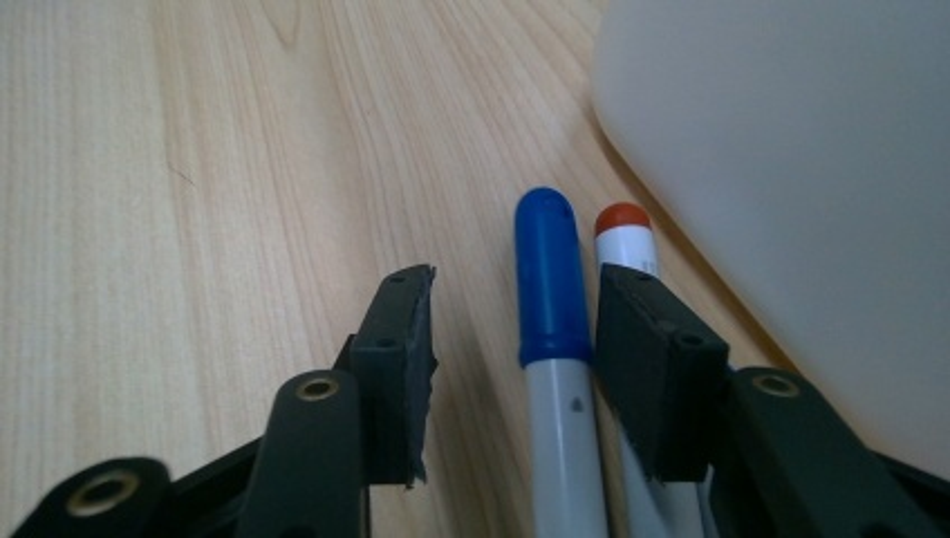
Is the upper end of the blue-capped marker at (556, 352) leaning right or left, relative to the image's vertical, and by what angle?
Left by 4 degrees.

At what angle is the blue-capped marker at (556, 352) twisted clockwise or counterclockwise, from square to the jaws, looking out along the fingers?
Counterclockwise by 1 degree.

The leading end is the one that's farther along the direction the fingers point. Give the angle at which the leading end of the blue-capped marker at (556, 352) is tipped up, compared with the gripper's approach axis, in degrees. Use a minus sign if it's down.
49

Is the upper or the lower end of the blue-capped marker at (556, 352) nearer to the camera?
The lower end.

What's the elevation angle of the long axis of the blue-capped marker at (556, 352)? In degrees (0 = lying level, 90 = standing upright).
1 degree.

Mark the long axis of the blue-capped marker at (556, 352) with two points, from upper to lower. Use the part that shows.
(543, 188) and (570, 536)

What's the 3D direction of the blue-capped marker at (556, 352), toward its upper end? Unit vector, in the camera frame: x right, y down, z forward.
(-0.01, -0.91, 0.40)

